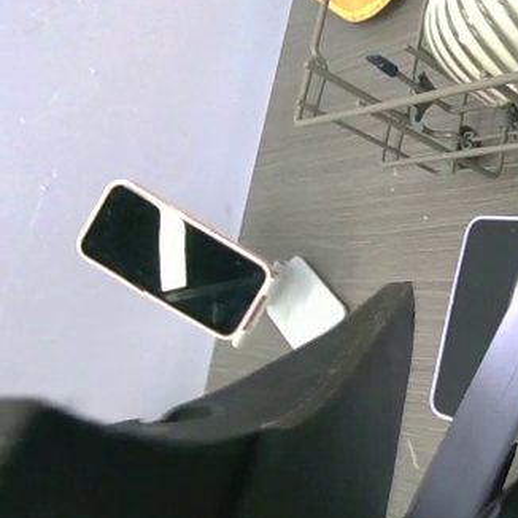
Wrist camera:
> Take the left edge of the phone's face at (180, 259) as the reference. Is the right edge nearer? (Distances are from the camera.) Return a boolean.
true
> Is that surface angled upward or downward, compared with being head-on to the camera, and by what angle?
8 degrees downward
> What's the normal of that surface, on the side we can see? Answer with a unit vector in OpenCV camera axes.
x=-0.32, y=0.13, z=-0.94
